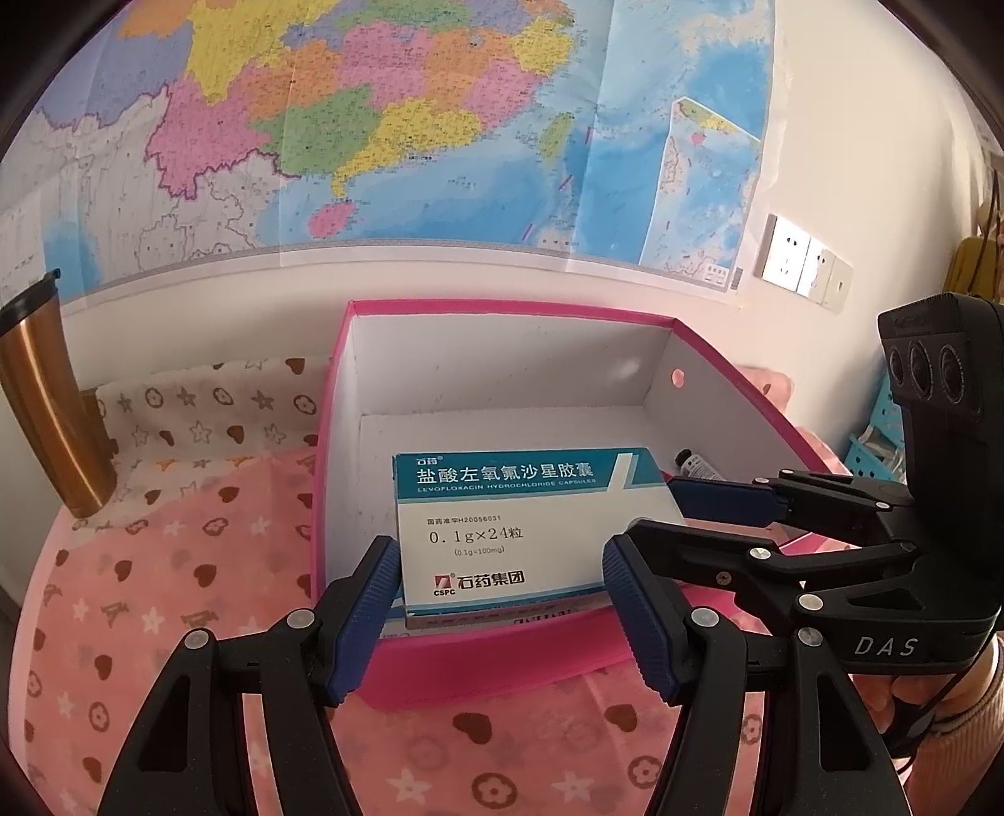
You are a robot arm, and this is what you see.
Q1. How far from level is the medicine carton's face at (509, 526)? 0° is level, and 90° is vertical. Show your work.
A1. Normal (right, down, forward): (0.23, -0.71, -0.67)
Up: (0.14, -0.83, -0.54)
Result: 11 deg

